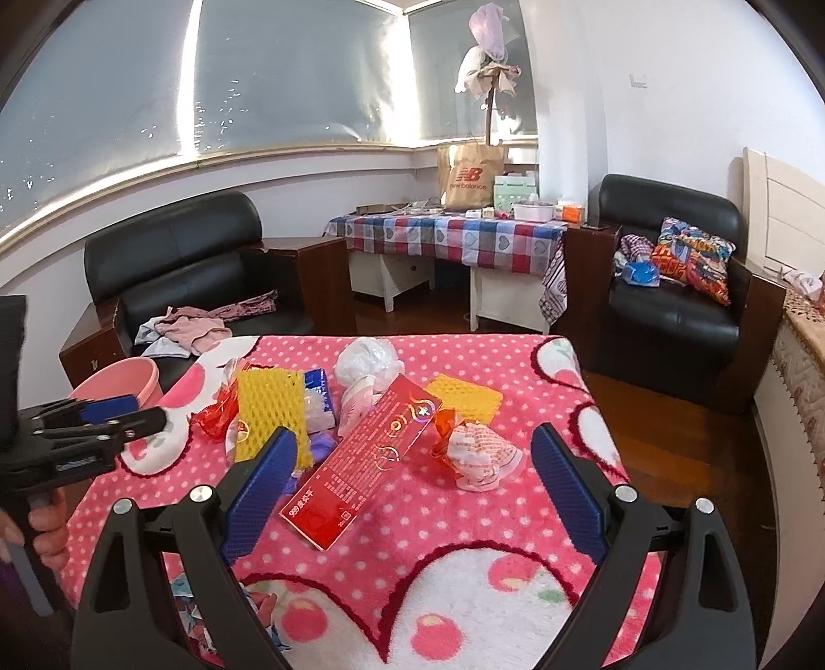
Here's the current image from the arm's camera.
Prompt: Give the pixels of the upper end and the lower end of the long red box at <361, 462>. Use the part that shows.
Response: <421, 386> and <301, 535>

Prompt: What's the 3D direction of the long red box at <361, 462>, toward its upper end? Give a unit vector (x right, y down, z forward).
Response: x=0.57, y=-0.66, z=0.49

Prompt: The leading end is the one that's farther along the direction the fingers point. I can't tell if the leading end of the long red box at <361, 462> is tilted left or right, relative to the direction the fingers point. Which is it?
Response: Right.

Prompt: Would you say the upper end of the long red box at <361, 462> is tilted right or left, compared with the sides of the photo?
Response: Right.

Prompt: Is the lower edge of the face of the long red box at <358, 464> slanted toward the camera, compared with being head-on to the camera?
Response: Yes.

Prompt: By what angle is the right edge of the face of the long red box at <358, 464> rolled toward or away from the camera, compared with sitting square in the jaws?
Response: 2° away.

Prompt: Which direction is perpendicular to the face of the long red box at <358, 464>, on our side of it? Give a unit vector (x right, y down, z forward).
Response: x=0.04, y=-0.56, z=-0.82

